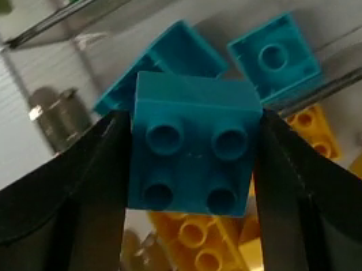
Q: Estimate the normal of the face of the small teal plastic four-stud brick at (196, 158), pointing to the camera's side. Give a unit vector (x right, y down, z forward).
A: x=0.02, y=0.37, z=-0.93
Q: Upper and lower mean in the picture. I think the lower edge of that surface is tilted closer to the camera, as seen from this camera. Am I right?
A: nope
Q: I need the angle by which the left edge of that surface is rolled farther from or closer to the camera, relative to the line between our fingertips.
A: 3 degrees closer
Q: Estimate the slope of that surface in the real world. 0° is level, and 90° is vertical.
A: 16 degrees
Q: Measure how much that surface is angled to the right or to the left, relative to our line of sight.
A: 3 degrees right
